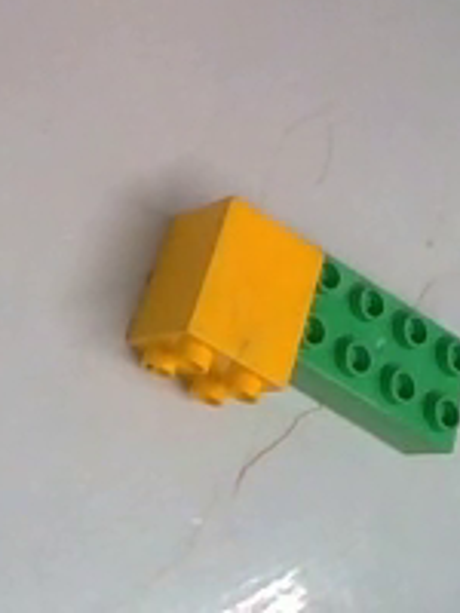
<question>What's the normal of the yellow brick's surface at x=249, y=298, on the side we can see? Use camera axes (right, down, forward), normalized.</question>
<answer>[0.53, -0.11, -0.84]</answer>
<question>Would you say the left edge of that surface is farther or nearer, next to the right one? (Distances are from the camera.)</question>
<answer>Nearer</answer>
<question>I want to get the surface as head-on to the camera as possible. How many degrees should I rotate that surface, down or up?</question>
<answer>Turn it down by 8°</answer>
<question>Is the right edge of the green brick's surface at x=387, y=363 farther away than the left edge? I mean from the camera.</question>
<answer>Yes</answer>
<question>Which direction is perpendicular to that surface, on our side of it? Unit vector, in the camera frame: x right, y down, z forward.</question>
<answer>[0.55, -0.07, -0.83]</answer>
